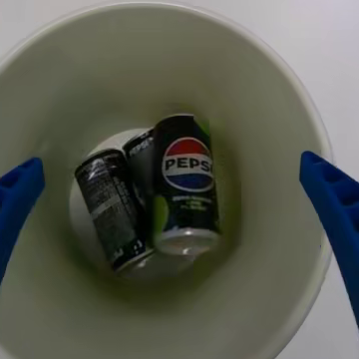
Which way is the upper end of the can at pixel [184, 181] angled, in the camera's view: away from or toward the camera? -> Away.
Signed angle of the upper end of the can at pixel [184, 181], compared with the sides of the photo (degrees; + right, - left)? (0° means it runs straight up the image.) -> -2
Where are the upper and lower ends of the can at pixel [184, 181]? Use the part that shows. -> [182, 114] and [187, 256]
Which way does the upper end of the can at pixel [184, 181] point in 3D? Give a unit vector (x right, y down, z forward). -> x=-0.02, y=-0.95, z=0.31
